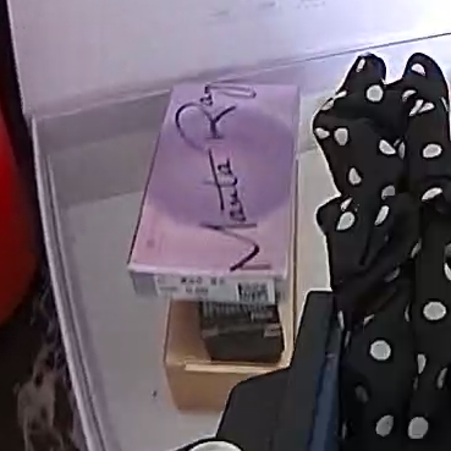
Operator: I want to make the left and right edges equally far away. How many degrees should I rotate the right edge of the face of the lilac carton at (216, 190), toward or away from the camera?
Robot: Turn it away from the camera by 3°.
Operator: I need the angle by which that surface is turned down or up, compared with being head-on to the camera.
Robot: Up by 41°.
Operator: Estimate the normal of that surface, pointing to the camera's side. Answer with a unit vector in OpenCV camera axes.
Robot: (-0.04, -0.62, -0.78)
